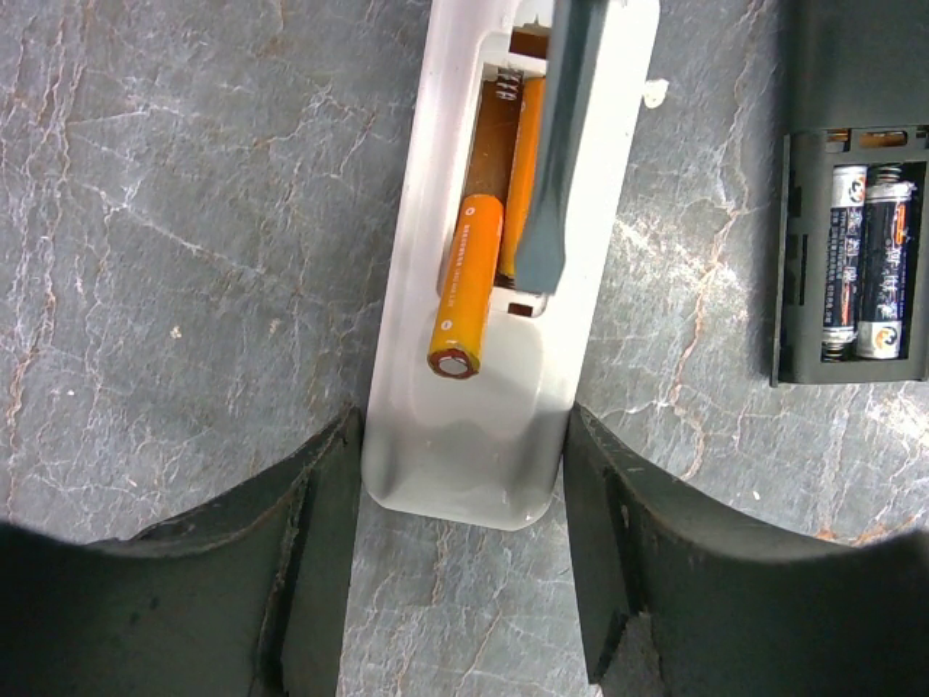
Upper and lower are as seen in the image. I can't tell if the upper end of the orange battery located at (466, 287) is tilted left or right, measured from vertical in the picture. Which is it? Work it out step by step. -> Ends: upper (483, 194); lower (450, 377)
Result: right
